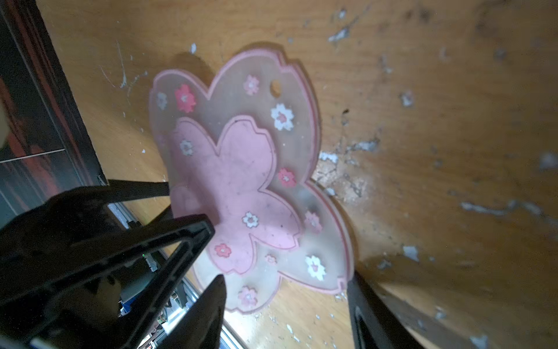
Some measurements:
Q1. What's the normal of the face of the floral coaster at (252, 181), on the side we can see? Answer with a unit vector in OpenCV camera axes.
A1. x=-0.56, y=0.32, z=-0.76

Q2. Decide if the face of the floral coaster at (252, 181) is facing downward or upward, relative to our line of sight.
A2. downward

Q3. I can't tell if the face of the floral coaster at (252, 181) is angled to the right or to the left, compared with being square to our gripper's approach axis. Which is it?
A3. to the left

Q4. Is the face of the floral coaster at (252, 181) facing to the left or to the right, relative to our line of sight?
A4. to the left

